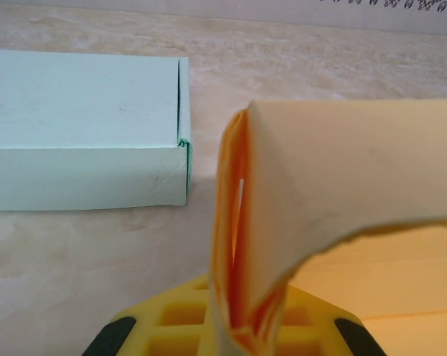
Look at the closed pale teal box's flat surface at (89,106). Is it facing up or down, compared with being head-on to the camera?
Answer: up
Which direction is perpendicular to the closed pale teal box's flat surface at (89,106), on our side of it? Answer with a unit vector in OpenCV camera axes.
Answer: [0.09, -0.70, -0.71]
